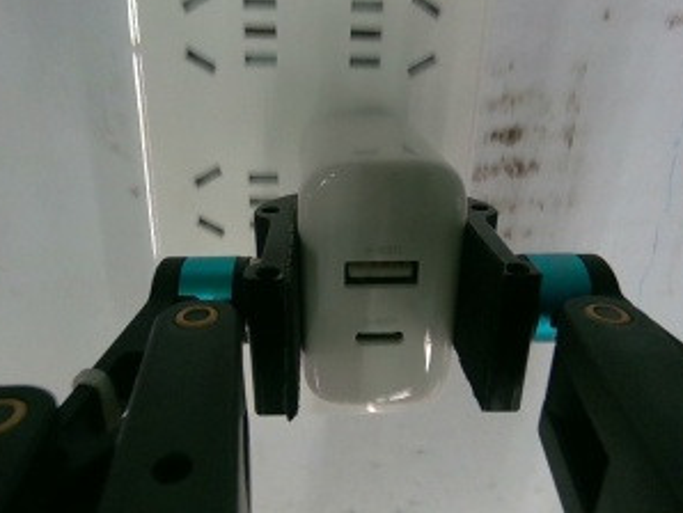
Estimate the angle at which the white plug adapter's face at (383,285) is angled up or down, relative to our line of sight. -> 24° down
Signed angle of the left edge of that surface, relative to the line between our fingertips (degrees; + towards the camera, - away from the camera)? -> 1
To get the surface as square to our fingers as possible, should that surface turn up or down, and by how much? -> turn it 1° up
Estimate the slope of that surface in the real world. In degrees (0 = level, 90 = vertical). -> 4°
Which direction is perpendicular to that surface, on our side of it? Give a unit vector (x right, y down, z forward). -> (0.06, 0.35, -0.93)
